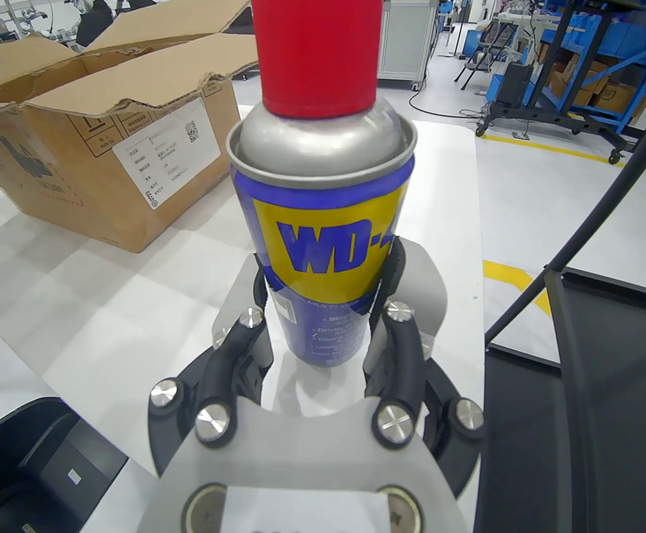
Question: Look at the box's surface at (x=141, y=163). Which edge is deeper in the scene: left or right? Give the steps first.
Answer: Normal (right, down, forward): (0.92, 0.32, -0.25)
Result: the right edge

